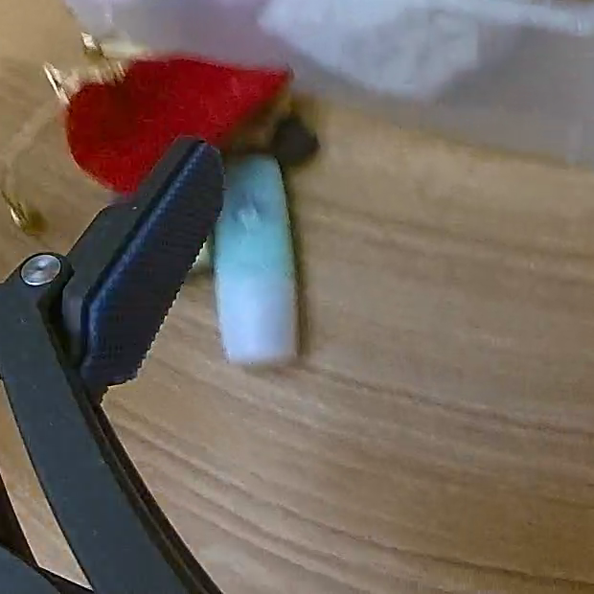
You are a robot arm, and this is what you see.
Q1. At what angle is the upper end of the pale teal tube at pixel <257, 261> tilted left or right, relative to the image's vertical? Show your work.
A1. Ends: upper <262, 154>; lower <256, 368>
Result: 2 degrees right

